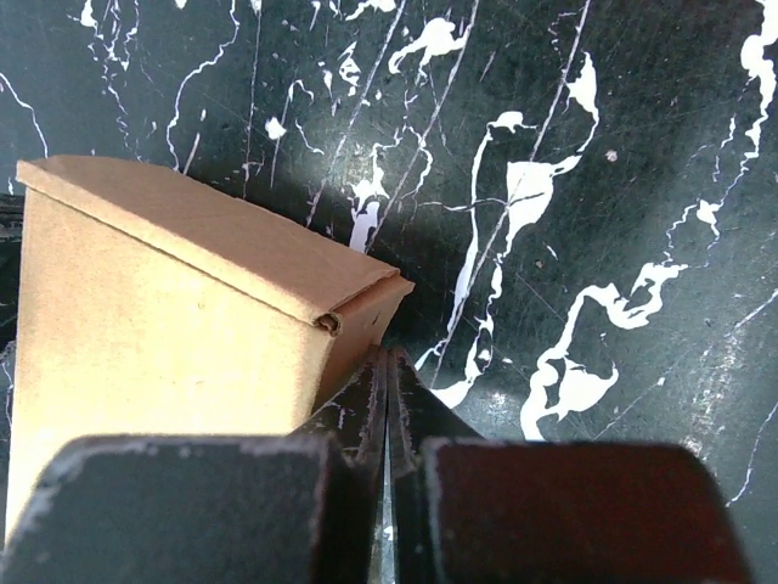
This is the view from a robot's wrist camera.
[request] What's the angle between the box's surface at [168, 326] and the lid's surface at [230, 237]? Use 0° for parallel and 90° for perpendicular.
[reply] 90 deg
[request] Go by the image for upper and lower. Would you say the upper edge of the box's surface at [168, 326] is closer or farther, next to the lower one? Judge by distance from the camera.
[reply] Closer
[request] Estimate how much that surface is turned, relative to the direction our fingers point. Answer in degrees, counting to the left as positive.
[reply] 22
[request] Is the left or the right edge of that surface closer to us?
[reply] Right
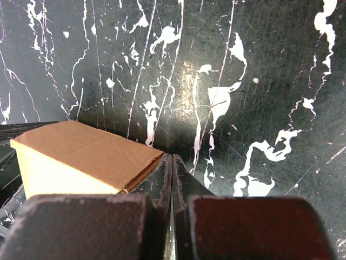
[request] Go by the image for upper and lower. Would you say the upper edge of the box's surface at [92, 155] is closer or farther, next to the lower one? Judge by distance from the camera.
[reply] Farther
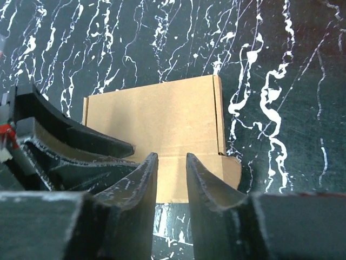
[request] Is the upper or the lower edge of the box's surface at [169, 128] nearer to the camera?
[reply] Lower
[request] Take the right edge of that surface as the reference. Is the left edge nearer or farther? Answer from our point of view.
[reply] Farther
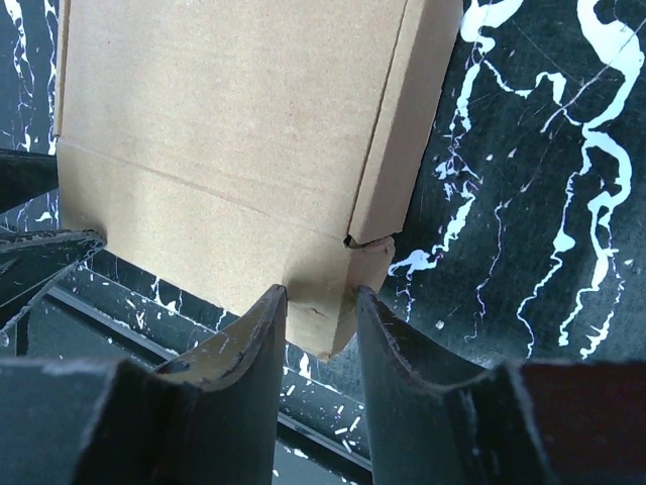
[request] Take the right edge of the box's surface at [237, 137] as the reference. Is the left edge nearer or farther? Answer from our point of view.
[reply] Farther
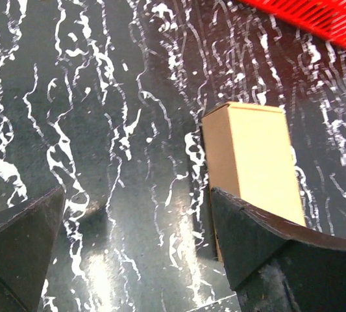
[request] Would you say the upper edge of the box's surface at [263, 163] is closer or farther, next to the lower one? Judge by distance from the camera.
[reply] Farther
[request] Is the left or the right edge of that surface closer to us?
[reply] Left
